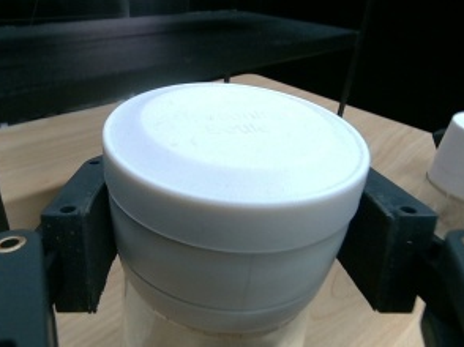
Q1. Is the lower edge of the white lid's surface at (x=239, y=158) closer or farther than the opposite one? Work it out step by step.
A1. Normal (right, down, forward): [0.12, -0.81, -0.57]
Result: closer

